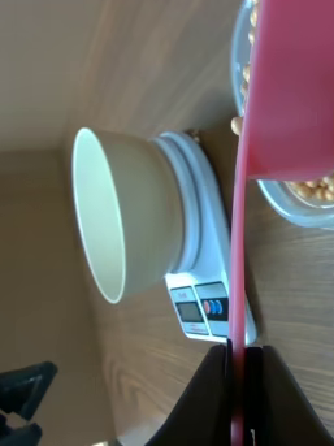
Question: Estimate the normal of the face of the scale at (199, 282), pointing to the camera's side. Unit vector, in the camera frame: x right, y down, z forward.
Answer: [-0.88, 0.29, -0.37]

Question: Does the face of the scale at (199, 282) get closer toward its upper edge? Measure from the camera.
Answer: Yes.

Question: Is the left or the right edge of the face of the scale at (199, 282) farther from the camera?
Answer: Left.

